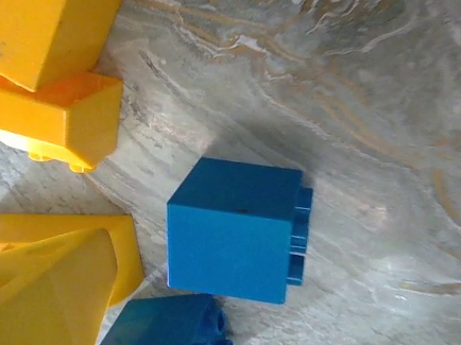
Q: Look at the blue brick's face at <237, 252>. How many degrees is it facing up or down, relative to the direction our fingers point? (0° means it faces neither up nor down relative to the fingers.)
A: Up by 7 degrees.
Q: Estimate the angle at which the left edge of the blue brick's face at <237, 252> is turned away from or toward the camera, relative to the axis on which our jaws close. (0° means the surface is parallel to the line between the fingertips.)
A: Away by 7 degrees.
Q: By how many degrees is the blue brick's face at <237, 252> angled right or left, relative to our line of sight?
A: Left by 17 degrees.
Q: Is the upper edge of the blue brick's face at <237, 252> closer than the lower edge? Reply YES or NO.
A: YES
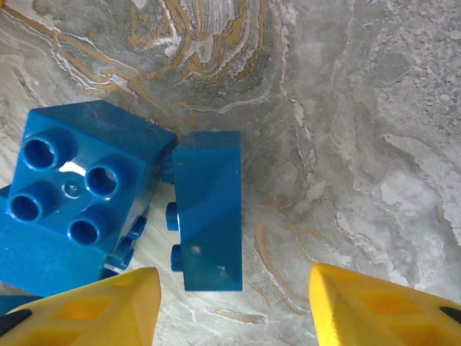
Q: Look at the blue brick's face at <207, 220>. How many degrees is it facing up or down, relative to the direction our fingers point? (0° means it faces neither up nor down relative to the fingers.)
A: Up by 7 degrees.
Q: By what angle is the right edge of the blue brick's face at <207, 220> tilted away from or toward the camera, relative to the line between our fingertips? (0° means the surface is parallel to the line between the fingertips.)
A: Away by 2 degrees.
